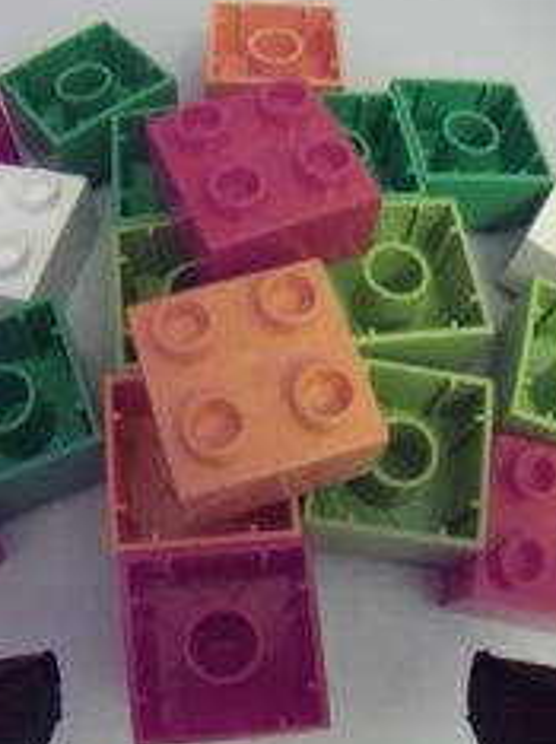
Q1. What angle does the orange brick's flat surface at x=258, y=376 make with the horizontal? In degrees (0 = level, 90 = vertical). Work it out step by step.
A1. Normal (right, down, forward): (0.02, -0.40, -0.91)
Up: (0.05, -0.40, -0.91)
Result: 2 degrees

